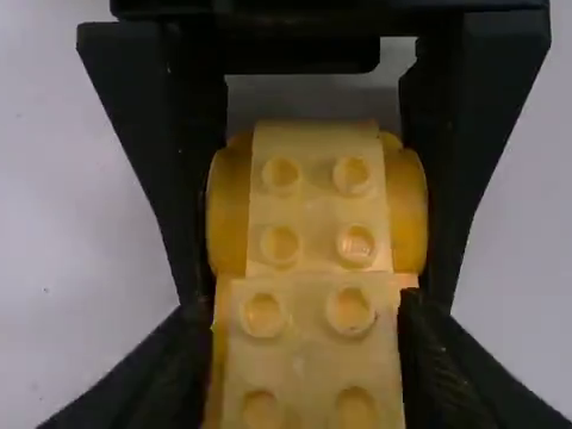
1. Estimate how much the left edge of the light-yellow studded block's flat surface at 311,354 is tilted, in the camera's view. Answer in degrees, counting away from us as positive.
0
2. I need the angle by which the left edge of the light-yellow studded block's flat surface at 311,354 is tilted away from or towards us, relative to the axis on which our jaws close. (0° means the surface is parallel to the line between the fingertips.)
0 degrees
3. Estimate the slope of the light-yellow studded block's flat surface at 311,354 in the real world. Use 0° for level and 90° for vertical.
4 degrees
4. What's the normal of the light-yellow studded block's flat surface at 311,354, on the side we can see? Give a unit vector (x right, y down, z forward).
[-0.05, -0.29, -0.96]
